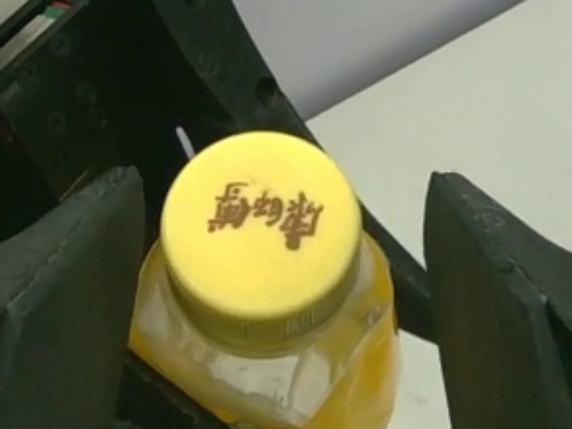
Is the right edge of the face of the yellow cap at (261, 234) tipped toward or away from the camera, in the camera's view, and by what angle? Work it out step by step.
Normal (right, down, forward): [-0.03, -0.35, -0.94]
Result: 3 degrees toward.

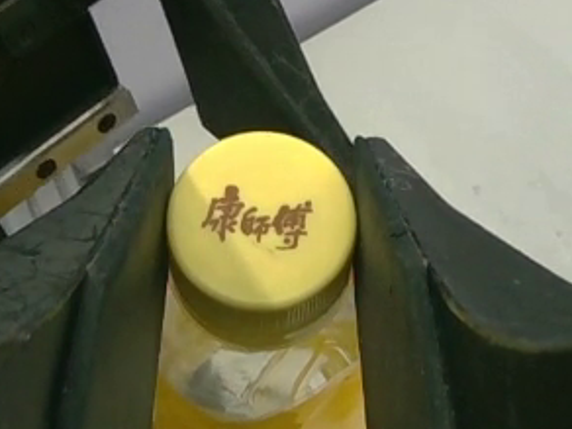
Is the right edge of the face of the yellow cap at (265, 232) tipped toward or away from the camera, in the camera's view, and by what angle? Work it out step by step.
Normal (right, down, forward): [0.09, -0.43, -0.90]
Result: 5 degrees away.

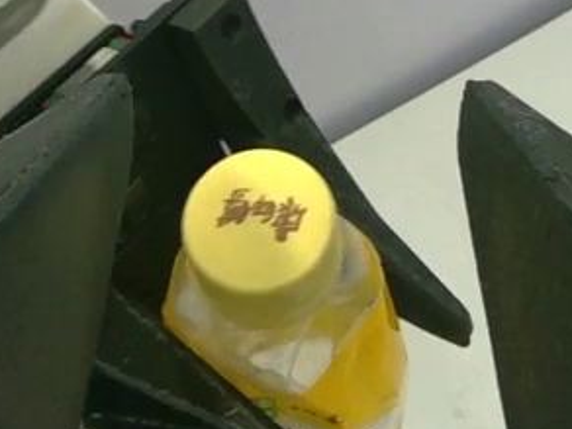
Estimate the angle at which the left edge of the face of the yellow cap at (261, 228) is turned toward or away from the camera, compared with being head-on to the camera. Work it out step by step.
Normal (right, down, forward): [-0.09, -0.35, -0.93]
Result: 7 degrees away.

